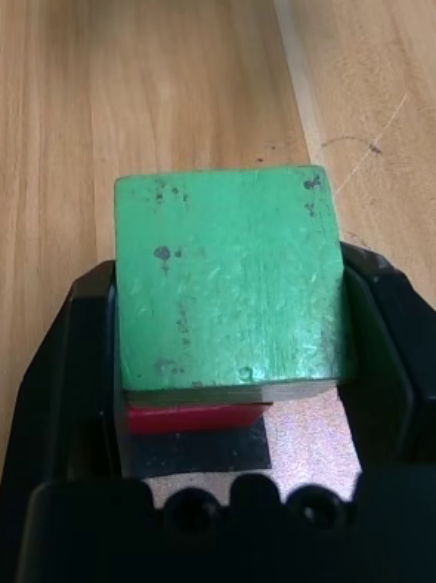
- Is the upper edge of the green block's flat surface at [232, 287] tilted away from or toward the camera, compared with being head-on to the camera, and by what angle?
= 11 degrees away
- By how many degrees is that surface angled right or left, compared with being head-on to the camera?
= 7 degrees right
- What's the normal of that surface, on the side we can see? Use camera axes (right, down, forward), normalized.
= (0.09, -0.19, -0.98)
